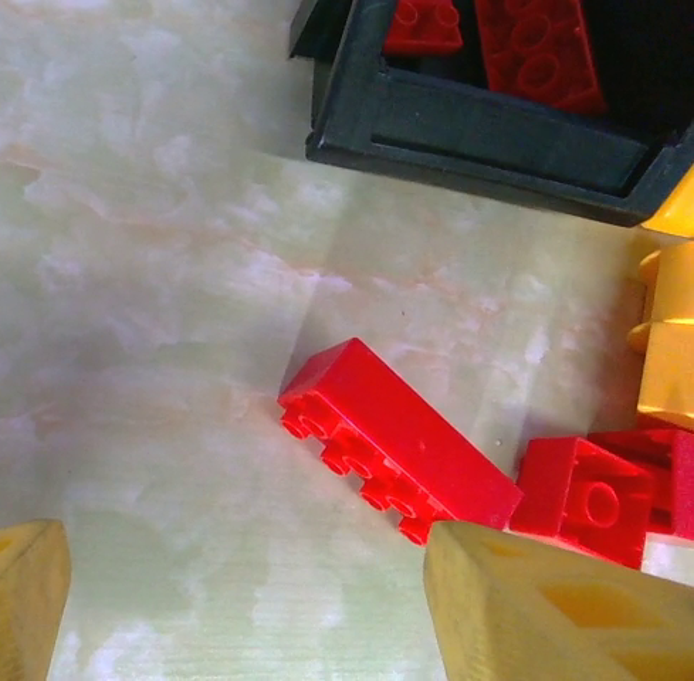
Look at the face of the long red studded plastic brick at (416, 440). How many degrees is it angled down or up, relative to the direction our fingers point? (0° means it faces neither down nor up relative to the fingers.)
41° up.
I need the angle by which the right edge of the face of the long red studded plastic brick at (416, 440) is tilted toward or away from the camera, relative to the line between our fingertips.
16° away from the camera.
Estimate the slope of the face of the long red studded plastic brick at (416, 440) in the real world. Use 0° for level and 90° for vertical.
1°.
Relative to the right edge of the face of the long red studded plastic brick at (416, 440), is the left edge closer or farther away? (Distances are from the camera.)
Closer.
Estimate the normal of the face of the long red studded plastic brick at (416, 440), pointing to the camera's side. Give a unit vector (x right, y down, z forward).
x=0.44, y=-0.20, z=-0.87
